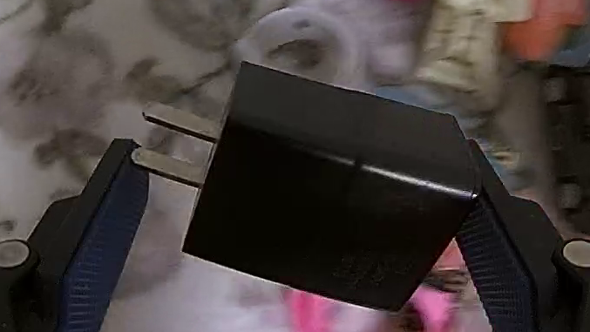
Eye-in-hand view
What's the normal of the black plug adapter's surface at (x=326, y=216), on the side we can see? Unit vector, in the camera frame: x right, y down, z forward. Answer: x=-0.10, y=0.46, z=-0.88
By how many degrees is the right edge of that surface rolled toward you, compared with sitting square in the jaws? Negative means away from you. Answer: 7
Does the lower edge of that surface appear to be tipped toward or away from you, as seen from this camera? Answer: Away
